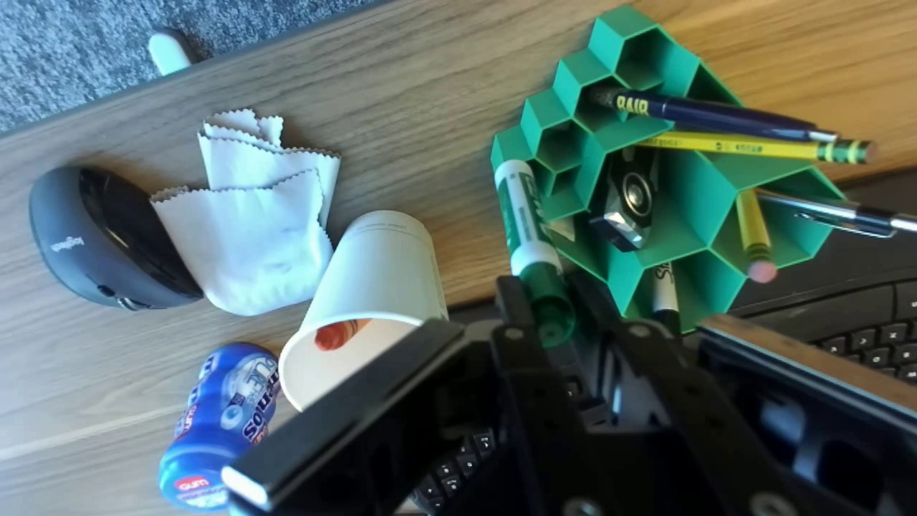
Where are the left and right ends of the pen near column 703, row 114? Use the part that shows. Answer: column 589, row 92 and column 835, row 140
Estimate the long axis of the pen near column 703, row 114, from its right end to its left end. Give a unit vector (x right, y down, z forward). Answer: [-0.58, -0.38, 0.72]
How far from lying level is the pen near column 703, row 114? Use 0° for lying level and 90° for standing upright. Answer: 55 degrees
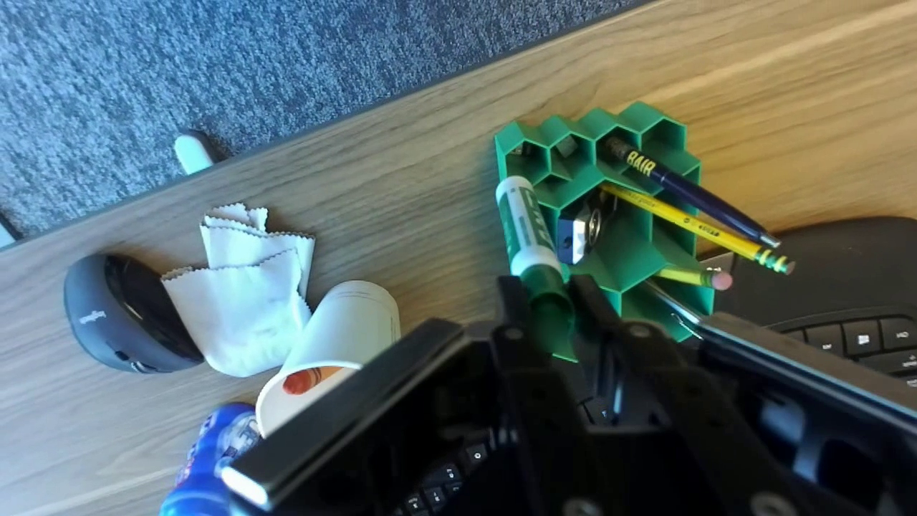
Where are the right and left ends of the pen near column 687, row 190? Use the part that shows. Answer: column 778, row 245 and column 604, row 139
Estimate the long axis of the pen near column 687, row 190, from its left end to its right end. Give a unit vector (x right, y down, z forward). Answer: [0.49, 0.56, -0.66]
